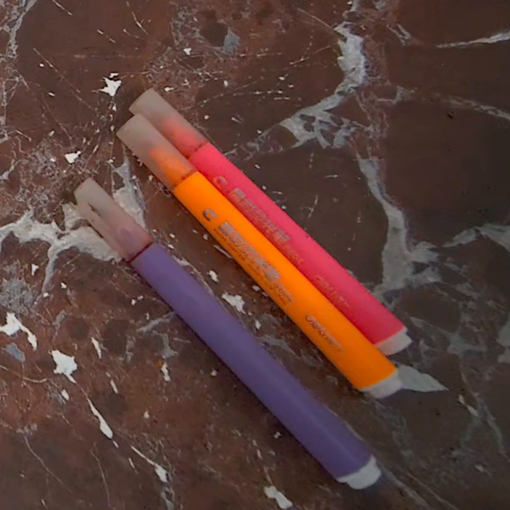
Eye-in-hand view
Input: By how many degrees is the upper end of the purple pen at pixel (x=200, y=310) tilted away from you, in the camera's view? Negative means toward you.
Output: -6
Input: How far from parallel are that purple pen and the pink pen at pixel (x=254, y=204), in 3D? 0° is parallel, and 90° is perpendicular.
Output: 5°
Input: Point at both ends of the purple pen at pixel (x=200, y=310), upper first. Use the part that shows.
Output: (x=78, y=187) and (x=372, y=484)
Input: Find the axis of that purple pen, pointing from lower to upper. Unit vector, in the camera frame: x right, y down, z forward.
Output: [-0.70, -0.71, -0.09]
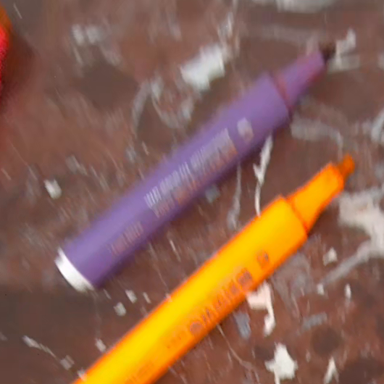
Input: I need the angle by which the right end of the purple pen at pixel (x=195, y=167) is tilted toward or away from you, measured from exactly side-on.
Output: 3° away from me
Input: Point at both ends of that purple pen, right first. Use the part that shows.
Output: (x=333, y=46) and (x=66, y=280)
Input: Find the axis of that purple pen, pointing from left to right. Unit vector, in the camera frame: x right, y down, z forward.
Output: [0.78, -0.62, 0.02]
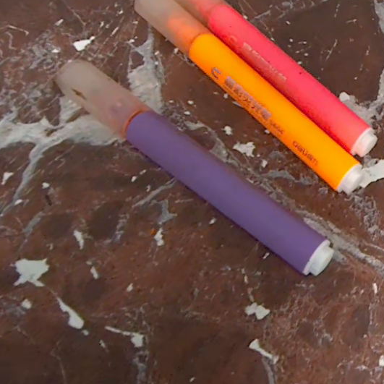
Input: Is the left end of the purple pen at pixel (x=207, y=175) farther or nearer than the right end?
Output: Farther
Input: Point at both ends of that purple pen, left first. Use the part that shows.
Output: (x=63, y=66) and (x=326, y=267)
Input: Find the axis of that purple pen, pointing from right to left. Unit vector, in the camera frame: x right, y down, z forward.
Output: [-0.71, -0.60, 0.36]
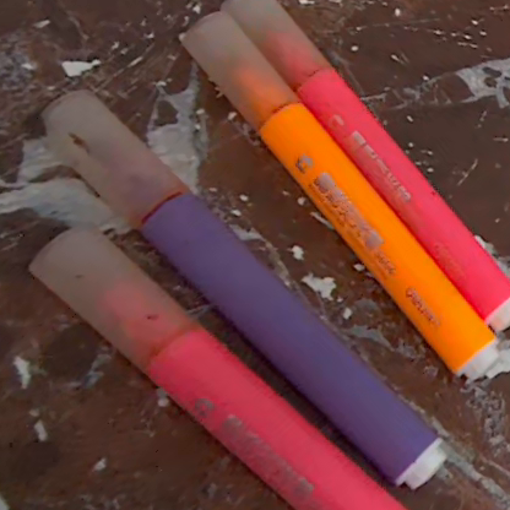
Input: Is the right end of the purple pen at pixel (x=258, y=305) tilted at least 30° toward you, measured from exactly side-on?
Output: Nope
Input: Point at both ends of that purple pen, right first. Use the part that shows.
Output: (x=432, y=477) and (x=54, y=102)
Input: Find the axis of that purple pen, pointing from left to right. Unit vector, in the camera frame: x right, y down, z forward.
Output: [0.64, 0.73, -0.25]
